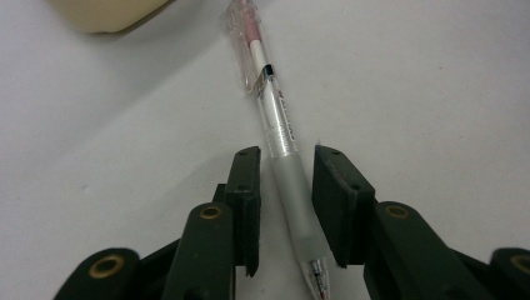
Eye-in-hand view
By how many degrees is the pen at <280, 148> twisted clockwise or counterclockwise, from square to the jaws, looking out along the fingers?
19 deg counterclockwise
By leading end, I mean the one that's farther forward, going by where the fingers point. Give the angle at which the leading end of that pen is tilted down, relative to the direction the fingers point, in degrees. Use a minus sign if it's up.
-52
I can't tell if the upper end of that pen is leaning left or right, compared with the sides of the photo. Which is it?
Left
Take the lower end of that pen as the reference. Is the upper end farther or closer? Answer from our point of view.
Farther
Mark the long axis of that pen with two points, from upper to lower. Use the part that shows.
<235, 0> and <326, 299>
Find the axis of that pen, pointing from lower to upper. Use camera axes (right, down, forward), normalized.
[-0.26, -0.91, 0.32]
